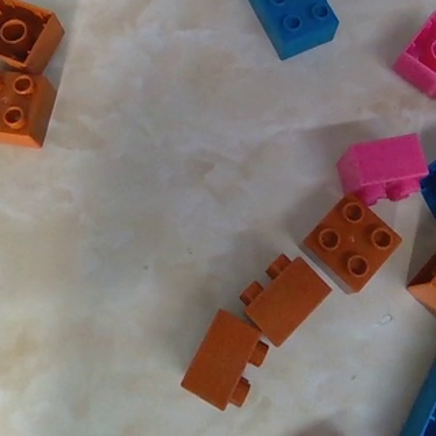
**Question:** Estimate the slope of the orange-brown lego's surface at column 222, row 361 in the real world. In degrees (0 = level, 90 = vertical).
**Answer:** 1°

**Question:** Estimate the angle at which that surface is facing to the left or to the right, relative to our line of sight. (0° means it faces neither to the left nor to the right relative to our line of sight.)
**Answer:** 2° left

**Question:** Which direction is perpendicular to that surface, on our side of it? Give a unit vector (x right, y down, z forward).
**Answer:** (-0.04, -0.17, -0.98)

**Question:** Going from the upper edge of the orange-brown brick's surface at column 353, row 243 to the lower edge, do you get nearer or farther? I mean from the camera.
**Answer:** nearer

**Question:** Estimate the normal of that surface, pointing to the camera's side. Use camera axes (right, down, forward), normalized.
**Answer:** (-0.03, -0.18, -0.98)

